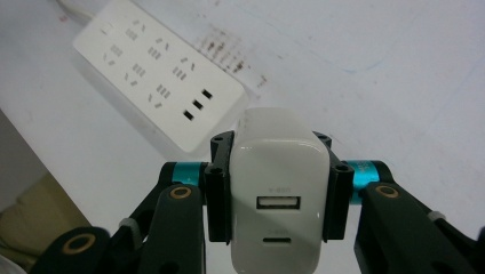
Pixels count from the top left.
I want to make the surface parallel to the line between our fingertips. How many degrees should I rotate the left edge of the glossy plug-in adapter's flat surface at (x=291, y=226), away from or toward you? Turn it toward me by 2 deg.
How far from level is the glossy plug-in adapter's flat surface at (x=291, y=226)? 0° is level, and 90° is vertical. 32 deg.
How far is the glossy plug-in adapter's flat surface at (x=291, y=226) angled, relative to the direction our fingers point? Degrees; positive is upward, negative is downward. 1
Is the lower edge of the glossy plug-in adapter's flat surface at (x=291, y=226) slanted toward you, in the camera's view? No.
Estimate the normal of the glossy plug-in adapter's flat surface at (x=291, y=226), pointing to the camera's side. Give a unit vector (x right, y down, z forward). (-0.02, 0.29, -0.96)
